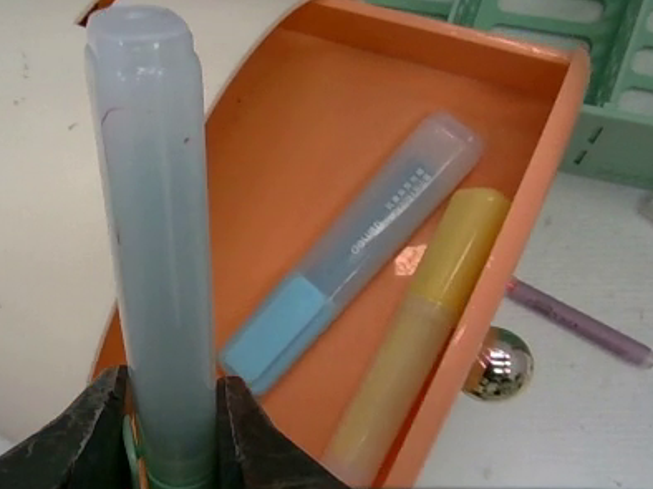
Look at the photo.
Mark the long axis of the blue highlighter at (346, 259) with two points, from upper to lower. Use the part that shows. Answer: (462, 124) and (241, 382)
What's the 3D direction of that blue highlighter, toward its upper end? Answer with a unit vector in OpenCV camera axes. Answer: (0.64, -0.76, 0.09)
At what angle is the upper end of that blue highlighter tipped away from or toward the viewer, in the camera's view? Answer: away by 6 degrees
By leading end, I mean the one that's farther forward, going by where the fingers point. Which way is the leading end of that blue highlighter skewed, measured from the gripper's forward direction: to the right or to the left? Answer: right
